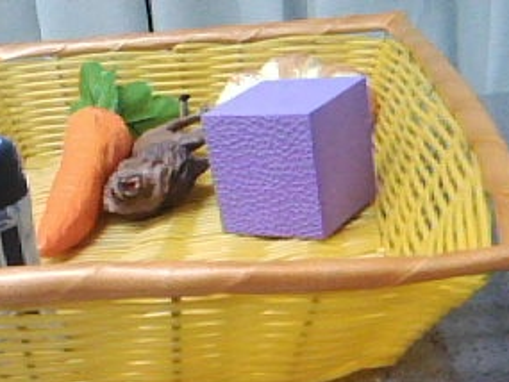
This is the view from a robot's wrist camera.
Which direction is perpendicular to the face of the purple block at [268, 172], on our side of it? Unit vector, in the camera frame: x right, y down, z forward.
[-0.49, 0.36, -0.79]
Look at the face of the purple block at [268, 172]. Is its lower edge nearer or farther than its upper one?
Farther
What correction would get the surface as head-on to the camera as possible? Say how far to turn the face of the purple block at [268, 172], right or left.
Turn it right by 31 degrees
